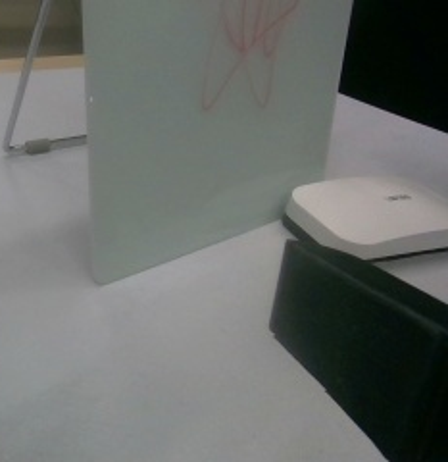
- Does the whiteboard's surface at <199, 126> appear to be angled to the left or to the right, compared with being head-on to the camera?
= right
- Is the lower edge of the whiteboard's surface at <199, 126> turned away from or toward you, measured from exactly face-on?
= away
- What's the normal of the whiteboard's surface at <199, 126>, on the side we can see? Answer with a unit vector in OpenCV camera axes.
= (0.79, 0.27, -0.55)
